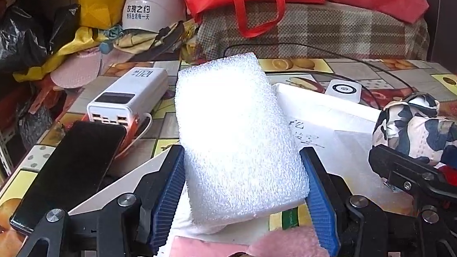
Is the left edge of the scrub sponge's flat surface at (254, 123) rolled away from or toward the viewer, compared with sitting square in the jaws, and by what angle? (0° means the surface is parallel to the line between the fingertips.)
Away from the viewer by 6 degrees
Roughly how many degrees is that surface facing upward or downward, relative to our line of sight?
Upward by 32 degrees
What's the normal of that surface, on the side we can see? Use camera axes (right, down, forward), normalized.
(-0.13, -0.51, -0.85)
